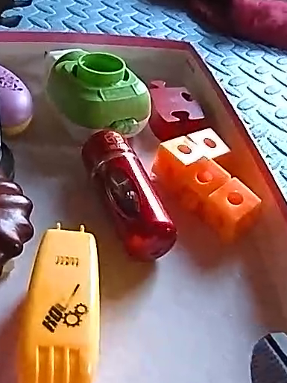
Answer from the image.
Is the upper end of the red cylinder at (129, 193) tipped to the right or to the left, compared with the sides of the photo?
left
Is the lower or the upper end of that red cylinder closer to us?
lower
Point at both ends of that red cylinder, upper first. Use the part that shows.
(98, 131) and (159, 256)
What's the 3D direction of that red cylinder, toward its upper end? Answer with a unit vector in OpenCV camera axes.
[-0.38, -0.74, 0.55]
